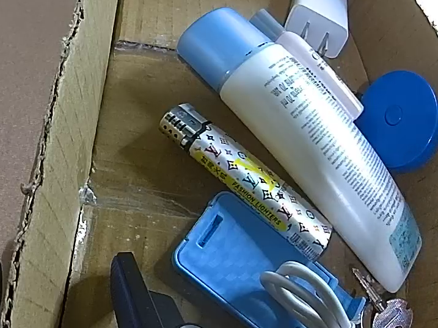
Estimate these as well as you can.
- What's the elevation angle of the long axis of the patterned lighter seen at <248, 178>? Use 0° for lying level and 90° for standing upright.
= 4 deg
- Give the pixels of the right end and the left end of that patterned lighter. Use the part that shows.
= <326, 248> and <165, 112>
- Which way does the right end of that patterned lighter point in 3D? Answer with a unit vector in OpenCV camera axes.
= [0.78, 0.61, -0.14]
